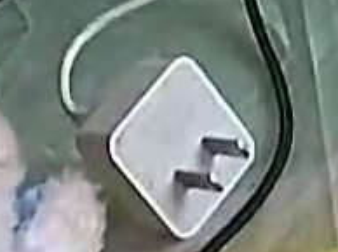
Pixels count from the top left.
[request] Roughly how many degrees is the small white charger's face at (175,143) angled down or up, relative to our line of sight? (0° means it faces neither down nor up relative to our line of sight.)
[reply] Down by 3°
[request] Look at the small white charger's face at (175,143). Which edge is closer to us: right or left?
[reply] Left
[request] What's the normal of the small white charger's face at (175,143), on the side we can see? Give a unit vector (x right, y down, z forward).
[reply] [0.54, 0.03, -0.84]
